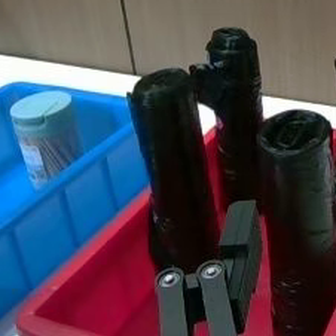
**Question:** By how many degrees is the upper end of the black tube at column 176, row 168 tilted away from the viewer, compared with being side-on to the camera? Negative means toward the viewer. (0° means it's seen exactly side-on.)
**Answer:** -30

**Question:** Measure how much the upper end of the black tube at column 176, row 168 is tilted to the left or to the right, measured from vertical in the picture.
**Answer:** 7° left

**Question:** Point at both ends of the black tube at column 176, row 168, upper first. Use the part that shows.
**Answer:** column 163, row 69 and column 190, row 271

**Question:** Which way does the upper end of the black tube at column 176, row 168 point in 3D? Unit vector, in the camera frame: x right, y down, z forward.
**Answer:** x=-0.14, y=-0.86, z=-0.49

